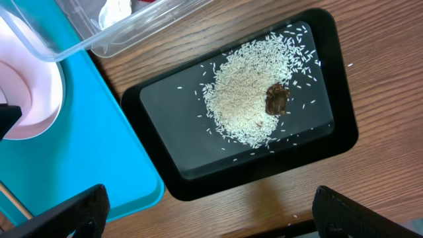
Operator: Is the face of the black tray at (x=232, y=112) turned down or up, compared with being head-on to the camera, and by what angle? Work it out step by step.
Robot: Normal (right, down, forward): [-0.04, 0.35, -0.94]
Result: down by 19 degrees
